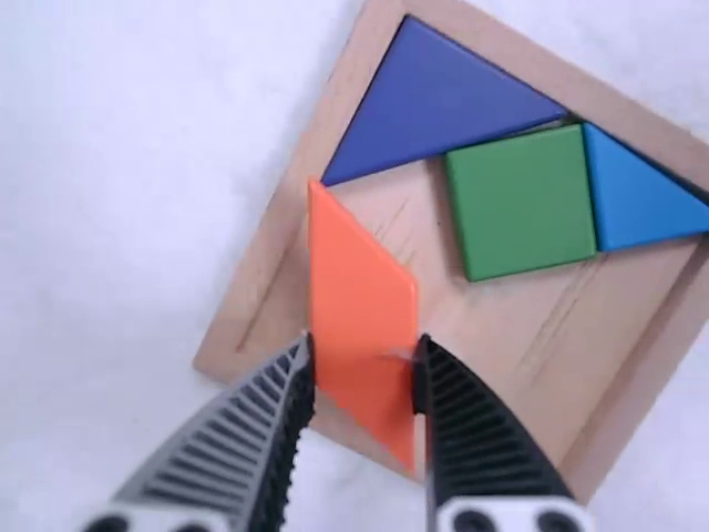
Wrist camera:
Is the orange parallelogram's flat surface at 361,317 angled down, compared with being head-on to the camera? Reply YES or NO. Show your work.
Normal (right, down, forward): [-0.08, 0.21, -0.97]
Result: YES
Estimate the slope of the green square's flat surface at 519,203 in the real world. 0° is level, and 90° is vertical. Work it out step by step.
Normal (right, down, forward): [-0.01, 0.12, -0.99]
Up: [-0.03, 0.14, -0.99]
Result: 2 deg
